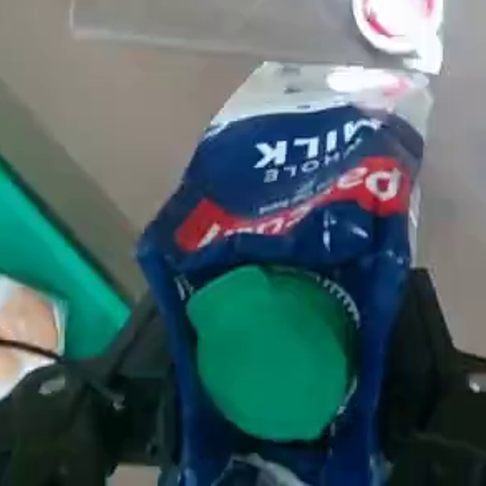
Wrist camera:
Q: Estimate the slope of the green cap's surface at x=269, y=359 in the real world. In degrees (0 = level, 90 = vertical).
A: 3 degrees
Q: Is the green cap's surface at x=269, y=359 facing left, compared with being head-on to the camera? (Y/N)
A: Y
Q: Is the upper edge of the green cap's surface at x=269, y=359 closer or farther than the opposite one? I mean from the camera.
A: closer
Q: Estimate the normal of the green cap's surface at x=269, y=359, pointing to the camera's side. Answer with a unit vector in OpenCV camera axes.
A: [-0.24, 0.33, -0.91]
